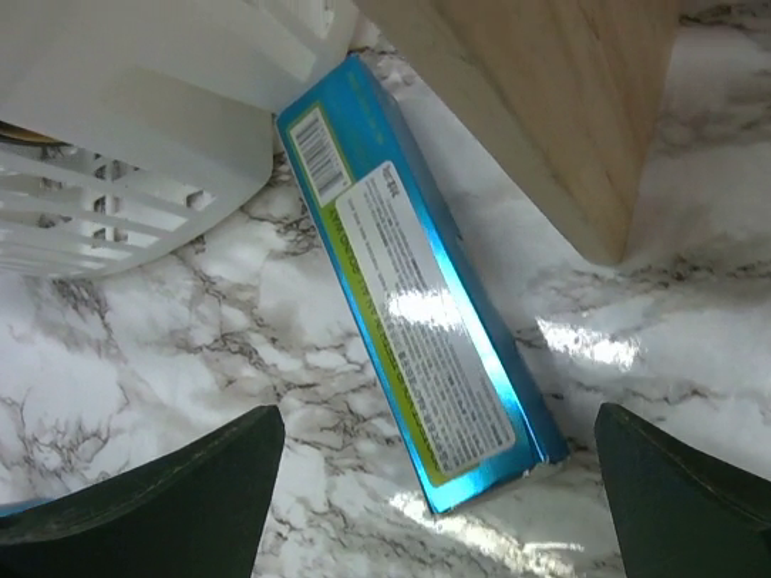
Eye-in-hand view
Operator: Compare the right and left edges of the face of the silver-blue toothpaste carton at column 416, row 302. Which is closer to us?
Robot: right
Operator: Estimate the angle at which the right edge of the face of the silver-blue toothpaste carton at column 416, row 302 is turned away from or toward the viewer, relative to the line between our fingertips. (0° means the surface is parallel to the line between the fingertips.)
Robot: toward by 25°
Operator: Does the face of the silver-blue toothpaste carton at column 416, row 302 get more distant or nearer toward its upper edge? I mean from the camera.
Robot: more distant
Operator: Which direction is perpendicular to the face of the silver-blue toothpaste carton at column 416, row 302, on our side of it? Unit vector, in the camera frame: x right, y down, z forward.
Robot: x=-0.54, y=-0.20, z=-0.82
